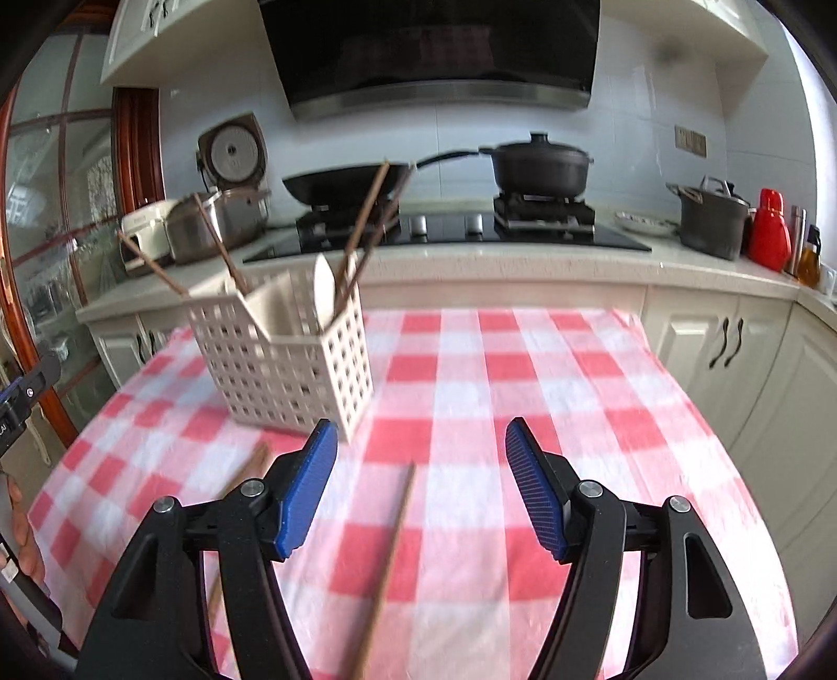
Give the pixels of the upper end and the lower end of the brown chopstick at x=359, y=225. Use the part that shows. x=388, y=160 and x=334, y=292
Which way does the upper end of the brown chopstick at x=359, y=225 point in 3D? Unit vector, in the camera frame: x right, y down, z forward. x=0.35, y=-0.93, z=-0.10
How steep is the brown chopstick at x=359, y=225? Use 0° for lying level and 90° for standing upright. 57°.
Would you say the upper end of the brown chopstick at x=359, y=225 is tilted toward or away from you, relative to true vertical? Away.
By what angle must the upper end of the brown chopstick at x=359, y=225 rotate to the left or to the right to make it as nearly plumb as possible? Turn it left by 30°.
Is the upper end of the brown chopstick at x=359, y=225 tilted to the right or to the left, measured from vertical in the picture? Right.
